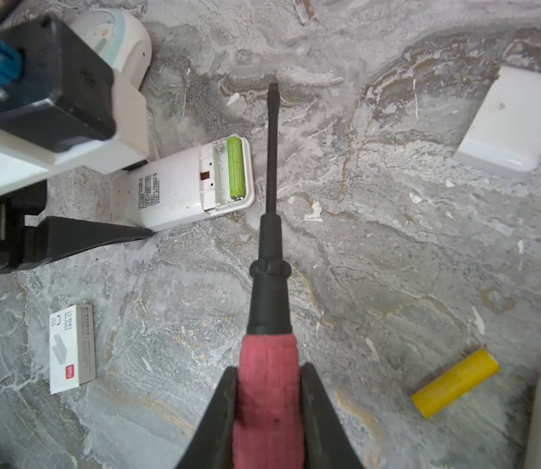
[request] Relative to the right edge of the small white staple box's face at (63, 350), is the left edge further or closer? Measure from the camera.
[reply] Further.
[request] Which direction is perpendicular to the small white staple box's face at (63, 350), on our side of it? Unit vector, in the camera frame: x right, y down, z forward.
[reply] (-0.31, -0.20, -0.93)
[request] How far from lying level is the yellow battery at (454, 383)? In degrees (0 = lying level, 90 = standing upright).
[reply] 1 degree.
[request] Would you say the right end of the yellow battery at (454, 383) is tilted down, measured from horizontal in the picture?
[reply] No.
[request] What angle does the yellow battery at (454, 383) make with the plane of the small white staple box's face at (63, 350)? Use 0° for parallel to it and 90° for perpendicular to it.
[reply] 0 degrees.
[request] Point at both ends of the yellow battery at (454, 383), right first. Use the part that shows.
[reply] (492, 356) and (418, 409)
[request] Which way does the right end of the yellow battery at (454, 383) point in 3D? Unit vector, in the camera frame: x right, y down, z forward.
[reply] (0.77, -0.63, -0.11)
